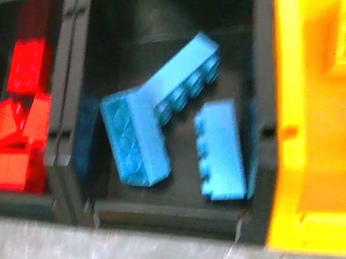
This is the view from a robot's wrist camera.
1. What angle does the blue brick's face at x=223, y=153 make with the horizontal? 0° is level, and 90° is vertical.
0 deg.
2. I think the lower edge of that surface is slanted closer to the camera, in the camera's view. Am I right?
Yes.
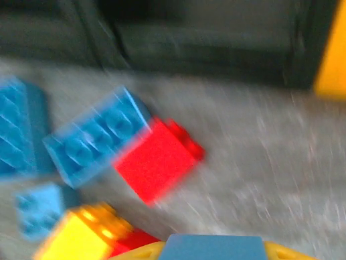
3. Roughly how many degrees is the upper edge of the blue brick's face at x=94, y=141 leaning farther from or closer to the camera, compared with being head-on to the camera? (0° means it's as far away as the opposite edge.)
Farther by 5 deg.
